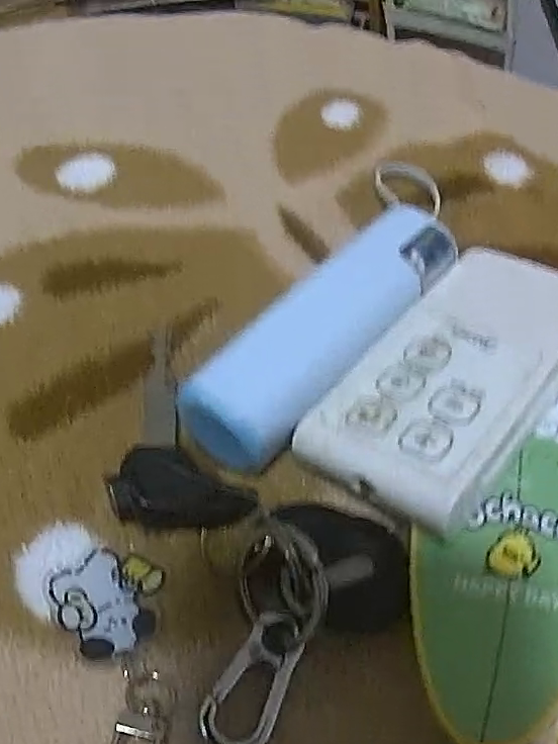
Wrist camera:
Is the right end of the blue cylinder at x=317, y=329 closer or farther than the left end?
Farther
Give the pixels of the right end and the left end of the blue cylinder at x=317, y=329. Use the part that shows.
x=439, y=218 and x=197, y=447
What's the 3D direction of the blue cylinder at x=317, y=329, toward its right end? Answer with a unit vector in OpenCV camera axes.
(0.62, -0.62, 0.49)
